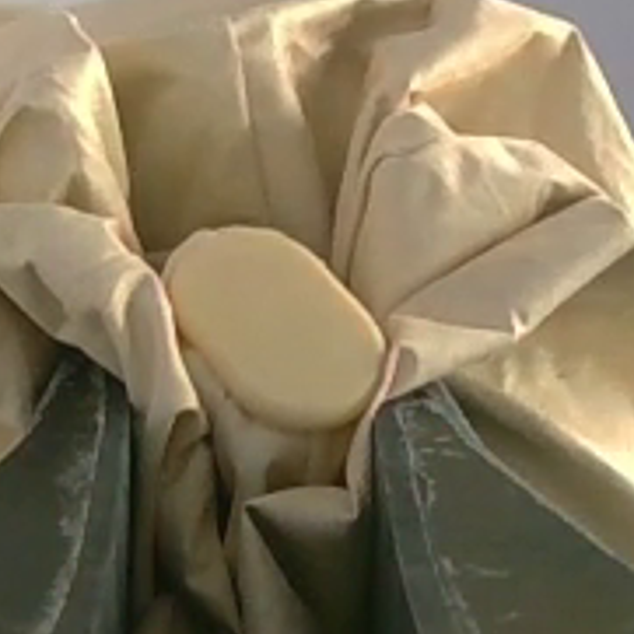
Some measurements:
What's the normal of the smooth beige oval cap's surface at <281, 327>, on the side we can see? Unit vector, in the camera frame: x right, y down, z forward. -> [0.20, -0.63, -0.75]
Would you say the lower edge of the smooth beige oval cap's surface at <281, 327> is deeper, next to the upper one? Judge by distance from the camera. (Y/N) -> N
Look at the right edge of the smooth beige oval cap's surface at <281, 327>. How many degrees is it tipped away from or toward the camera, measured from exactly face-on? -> 13 deg away
